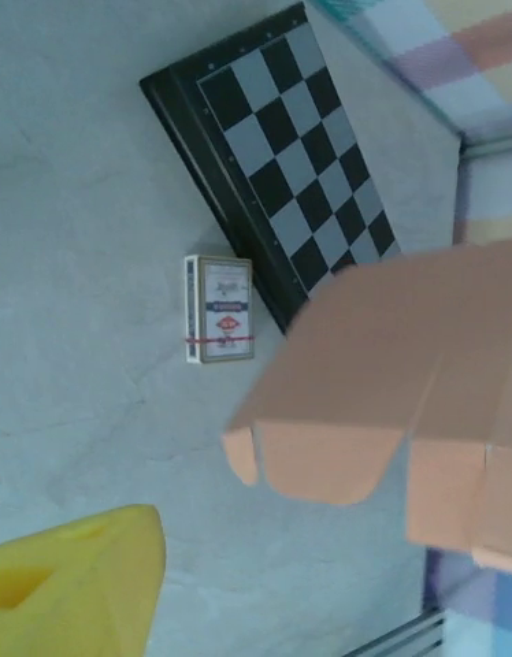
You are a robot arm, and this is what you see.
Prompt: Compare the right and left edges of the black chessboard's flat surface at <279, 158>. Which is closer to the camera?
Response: Left.

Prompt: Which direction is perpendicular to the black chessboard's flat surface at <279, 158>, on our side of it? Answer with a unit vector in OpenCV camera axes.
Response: x=0.67, y=0.01, z=-0.74

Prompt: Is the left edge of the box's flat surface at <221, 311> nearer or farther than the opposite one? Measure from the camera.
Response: Nearer.

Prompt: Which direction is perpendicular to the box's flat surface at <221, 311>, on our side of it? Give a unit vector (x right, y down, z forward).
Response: x=0.66, y=0.01, z=-0.76

